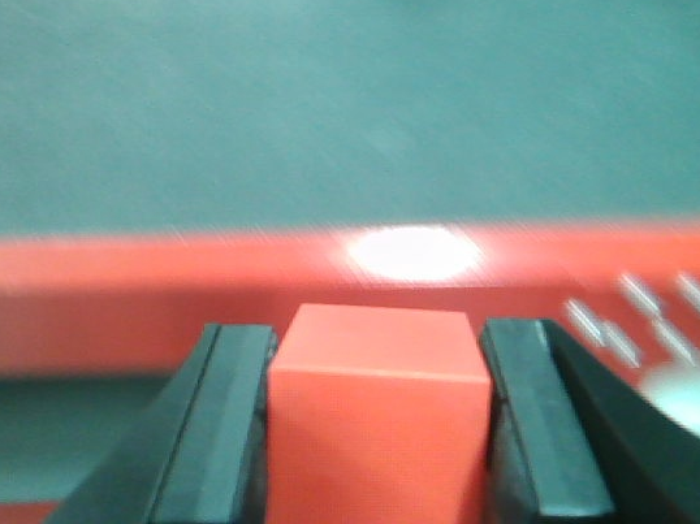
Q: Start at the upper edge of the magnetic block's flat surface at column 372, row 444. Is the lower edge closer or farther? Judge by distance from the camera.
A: farther
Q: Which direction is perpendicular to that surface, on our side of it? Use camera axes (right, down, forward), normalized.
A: x=-0.12, y=0.30, z=-0.95
